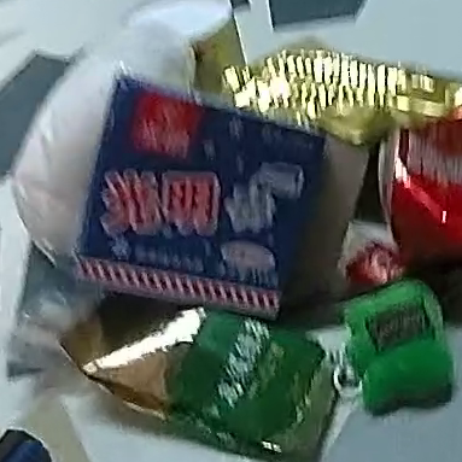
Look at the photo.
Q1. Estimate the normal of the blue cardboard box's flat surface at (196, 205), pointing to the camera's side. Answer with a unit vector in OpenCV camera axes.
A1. (0.14, 0.28, -0.95)

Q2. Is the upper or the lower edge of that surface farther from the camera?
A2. Lower.

